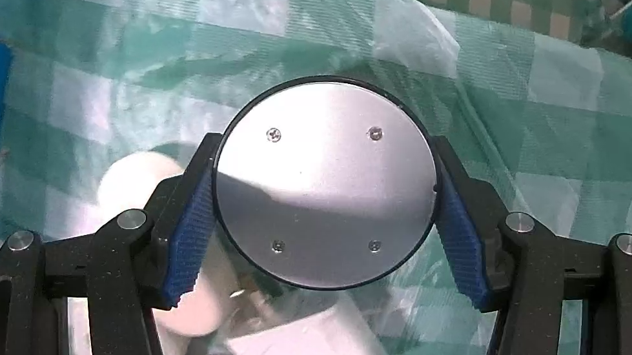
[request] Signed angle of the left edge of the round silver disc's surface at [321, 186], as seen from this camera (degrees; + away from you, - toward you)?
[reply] 1
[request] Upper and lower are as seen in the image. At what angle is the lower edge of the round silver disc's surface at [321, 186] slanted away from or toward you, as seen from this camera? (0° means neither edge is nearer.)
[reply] 14° away from me.
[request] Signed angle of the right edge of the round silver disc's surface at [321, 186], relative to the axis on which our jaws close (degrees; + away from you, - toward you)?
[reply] -1
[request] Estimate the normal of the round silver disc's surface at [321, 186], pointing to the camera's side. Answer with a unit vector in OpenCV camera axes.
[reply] [-0.03, 0.21, -0.98]
